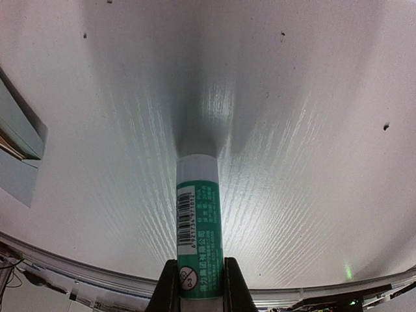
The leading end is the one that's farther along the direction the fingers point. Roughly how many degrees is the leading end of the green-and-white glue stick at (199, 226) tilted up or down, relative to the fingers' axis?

Up by 41°

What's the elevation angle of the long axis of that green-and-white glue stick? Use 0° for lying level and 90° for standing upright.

65°

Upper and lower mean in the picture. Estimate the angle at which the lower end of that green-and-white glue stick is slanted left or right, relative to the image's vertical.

Right by 1°

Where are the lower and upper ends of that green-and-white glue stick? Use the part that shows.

(201, 299) and (198, 154)

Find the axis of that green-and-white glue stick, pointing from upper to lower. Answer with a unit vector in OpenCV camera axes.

(0.03, 0.92, -0.39)

